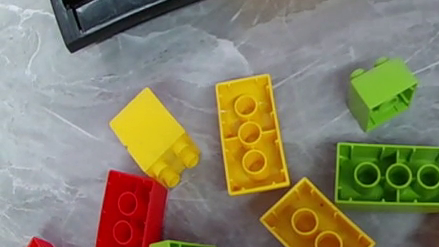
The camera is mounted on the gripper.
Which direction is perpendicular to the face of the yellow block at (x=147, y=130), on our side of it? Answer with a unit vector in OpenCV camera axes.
(-0.24, -0.39, -0.89)

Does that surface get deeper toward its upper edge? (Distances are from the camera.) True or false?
True.

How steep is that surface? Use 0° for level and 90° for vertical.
0 deg.

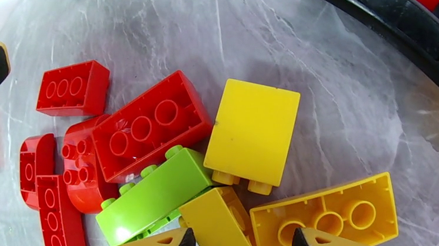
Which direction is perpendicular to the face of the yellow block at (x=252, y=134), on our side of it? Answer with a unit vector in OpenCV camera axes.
(-0.24, -0.20, -0.95)

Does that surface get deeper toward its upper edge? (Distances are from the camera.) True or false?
True.

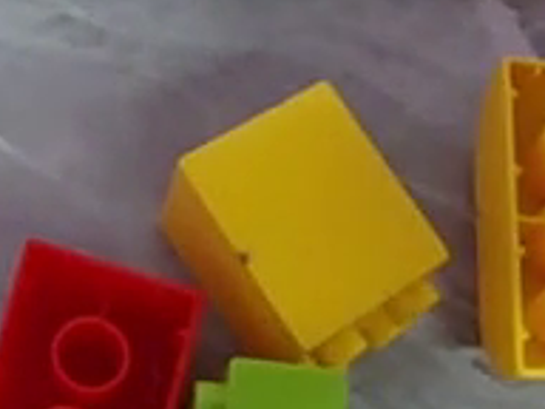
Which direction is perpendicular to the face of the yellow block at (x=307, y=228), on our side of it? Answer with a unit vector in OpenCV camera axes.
(0.20, -0.34, -0.92)

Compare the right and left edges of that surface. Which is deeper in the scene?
Right.

